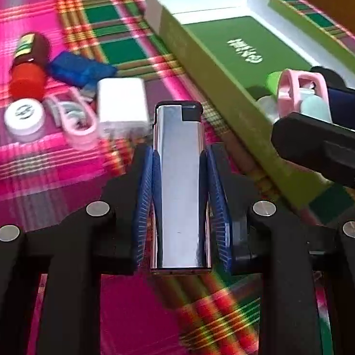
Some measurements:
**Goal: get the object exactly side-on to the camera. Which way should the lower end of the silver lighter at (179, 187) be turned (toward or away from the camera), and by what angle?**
Turn it away from the camera by 27 degrees

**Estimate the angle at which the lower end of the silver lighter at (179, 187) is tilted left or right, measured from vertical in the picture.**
Right by 2 degrees

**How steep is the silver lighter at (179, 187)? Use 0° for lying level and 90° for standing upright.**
3 degrees

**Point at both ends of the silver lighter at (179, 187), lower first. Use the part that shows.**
(182, 273) and (176, 101)

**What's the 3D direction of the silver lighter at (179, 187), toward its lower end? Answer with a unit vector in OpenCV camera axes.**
x=0.03, y=0.89, z=-0.45

